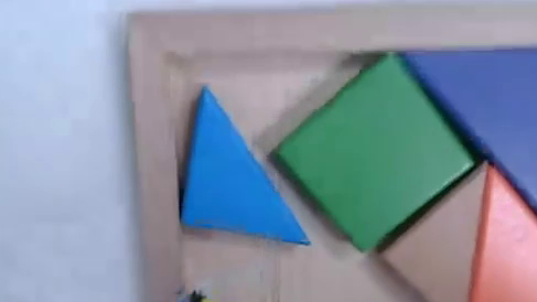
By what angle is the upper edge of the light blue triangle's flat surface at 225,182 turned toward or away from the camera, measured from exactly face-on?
7° toward
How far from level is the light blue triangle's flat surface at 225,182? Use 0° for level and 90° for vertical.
2°
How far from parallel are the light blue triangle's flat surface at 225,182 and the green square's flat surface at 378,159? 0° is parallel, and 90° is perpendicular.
2°
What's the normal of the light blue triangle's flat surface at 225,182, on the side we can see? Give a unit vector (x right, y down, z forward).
[0.04, 0.06, -1.00]
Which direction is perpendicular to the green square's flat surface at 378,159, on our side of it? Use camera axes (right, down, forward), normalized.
[0.05, 0.10, -0.99]
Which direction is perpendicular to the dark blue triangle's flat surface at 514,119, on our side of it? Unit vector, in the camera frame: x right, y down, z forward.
[0.08, 0.07, -0.99]
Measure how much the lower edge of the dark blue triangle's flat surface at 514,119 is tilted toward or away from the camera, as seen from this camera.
3° away
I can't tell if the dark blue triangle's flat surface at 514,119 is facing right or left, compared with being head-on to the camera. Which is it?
right
